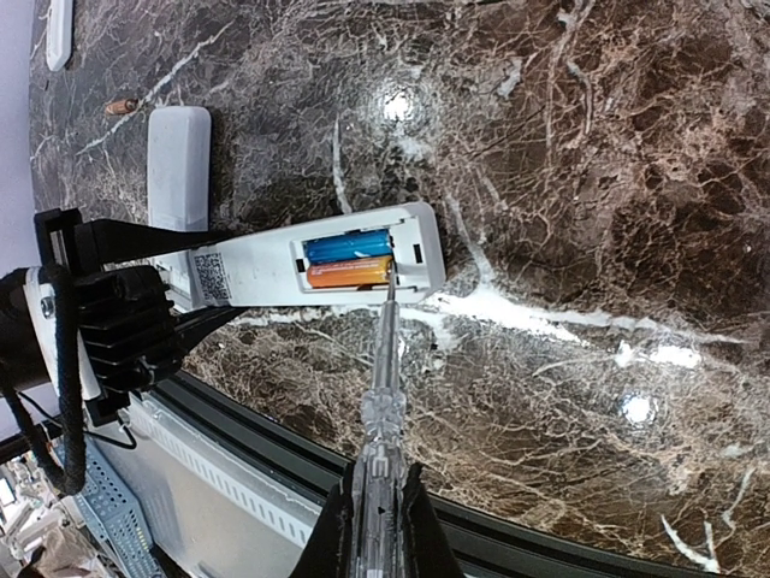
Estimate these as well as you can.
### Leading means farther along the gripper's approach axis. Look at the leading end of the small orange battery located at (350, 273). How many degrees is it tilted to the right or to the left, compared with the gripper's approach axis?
Left by 62°

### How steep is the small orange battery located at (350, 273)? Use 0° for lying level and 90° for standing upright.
1°

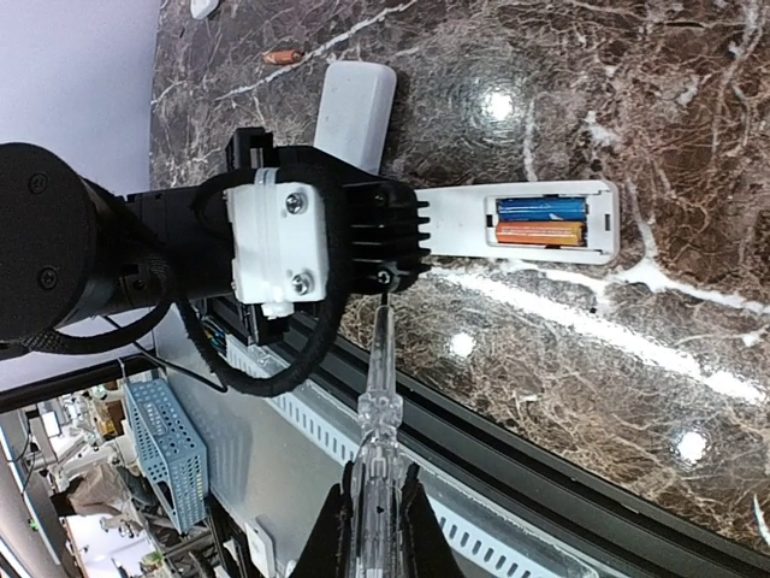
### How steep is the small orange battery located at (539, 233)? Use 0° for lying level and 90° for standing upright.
1°

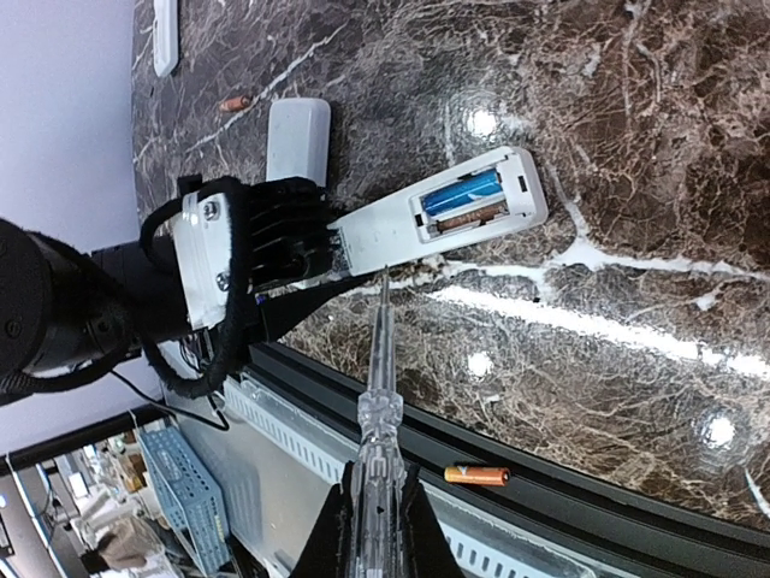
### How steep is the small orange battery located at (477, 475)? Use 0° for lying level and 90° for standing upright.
5°

